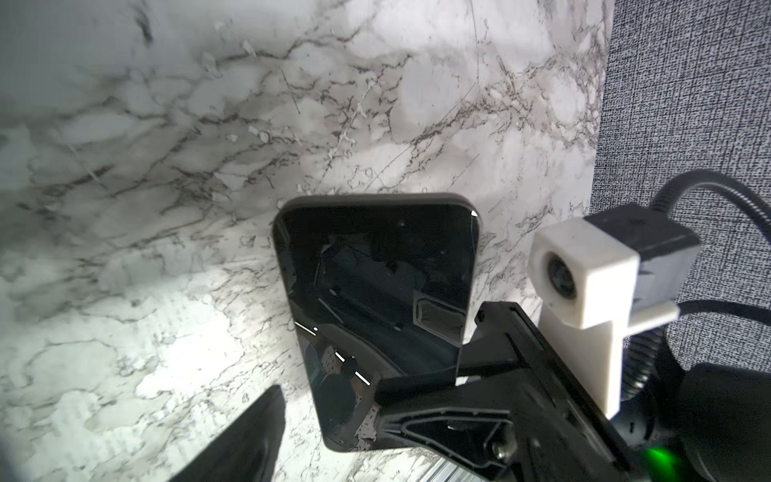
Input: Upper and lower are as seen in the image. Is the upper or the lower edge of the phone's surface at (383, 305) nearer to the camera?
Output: Upper.
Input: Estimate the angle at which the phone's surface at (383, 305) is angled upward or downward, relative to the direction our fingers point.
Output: Down by 4°.
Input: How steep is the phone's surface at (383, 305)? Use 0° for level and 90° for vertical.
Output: 40°.
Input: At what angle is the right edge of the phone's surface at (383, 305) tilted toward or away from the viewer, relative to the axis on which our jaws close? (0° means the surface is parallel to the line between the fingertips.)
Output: Away by 2°.
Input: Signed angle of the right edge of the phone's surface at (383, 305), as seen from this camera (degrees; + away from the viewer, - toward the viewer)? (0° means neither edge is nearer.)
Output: 0
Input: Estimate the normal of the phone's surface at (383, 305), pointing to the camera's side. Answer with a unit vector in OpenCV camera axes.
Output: [0.01, 0.49, -0.87]
